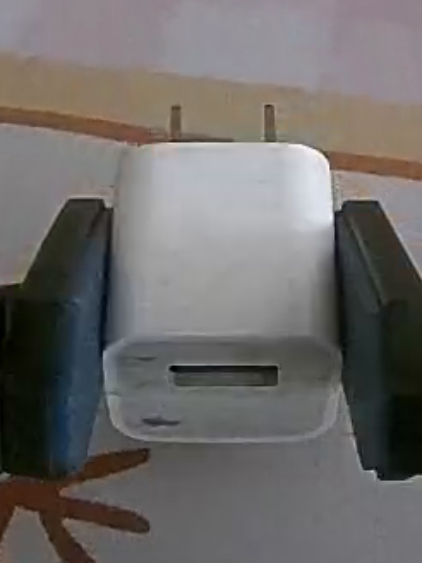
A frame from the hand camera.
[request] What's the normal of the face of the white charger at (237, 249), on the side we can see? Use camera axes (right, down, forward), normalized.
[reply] (0.00, -0.60, -0.80)
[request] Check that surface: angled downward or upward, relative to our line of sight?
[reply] Upward
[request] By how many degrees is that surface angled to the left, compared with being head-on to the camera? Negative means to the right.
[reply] -1
